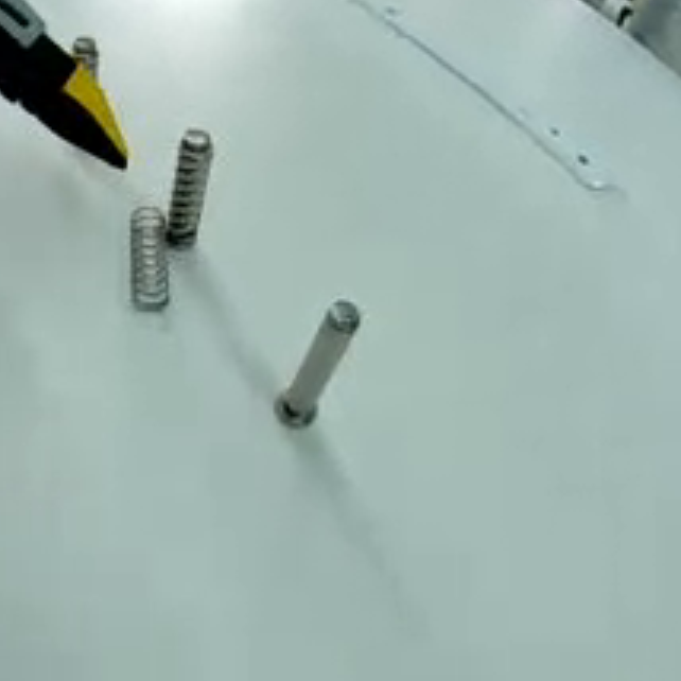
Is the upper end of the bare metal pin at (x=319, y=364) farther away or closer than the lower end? Closer
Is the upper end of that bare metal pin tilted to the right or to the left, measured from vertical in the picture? Right
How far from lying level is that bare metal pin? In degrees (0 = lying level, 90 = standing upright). 89°
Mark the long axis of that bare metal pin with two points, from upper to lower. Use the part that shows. (x=350, y=303) and (x=287, y=424)
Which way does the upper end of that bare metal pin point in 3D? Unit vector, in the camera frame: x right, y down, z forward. (0.34, -0.62, -0.71)
